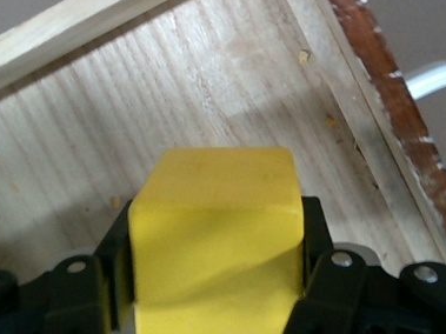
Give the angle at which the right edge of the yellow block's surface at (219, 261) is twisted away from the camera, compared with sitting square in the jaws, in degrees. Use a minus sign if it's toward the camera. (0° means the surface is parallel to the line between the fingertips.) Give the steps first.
Normal (right, down, forward): [-0.09, 0.39, -0.92]
Line between the fingertips: [1.00, -0.01, -0.06]
Result: -2
